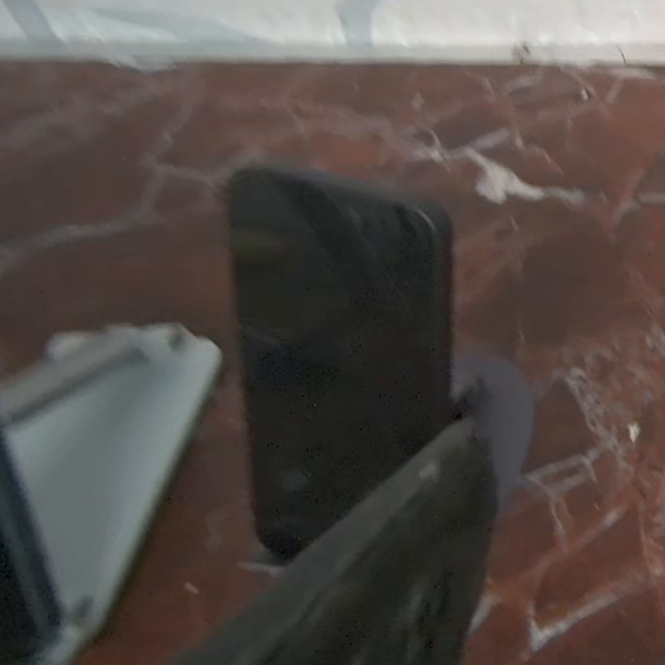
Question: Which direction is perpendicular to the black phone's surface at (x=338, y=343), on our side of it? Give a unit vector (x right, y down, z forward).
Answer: x=-0.60, y=0.51, z=-0.62

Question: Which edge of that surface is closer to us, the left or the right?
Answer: right

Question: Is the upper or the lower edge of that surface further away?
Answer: lower

